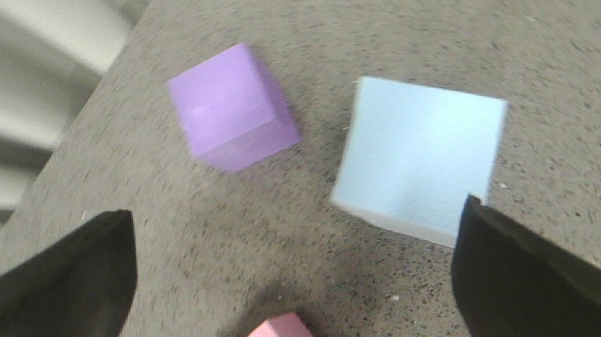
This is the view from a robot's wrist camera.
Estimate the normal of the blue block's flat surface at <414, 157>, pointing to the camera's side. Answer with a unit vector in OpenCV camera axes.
(-0.26, -0.17, -0.95)
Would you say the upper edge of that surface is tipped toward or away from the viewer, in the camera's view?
Away
